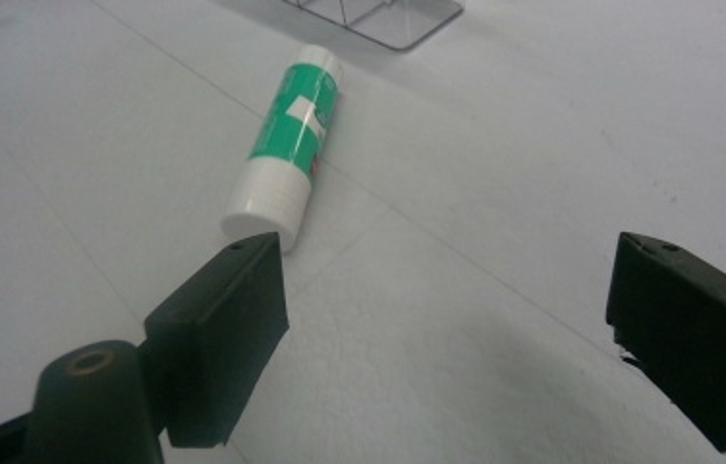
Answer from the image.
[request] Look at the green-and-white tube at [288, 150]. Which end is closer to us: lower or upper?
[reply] the lower end
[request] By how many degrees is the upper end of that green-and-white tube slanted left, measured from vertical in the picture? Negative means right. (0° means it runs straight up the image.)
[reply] -20
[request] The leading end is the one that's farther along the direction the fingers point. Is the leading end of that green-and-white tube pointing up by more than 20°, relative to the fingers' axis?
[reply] yes
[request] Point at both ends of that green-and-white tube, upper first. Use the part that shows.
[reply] [325, 50] and [253, 247]
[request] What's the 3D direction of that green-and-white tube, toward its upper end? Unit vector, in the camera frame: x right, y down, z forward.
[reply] [0.17, -0.83, 0.54]
